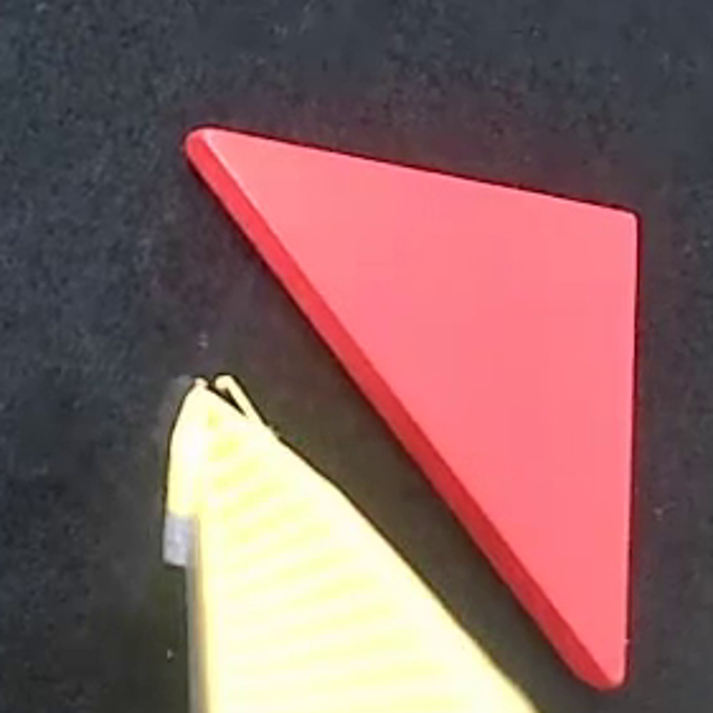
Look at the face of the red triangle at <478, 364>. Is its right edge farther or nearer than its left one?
farther

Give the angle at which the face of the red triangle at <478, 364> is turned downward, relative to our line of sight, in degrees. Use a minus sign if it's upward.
-9

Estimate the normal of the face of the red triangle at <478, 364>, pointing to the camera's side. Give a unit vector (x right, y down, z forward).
x=0.44, y=-0.13, z=-0.89

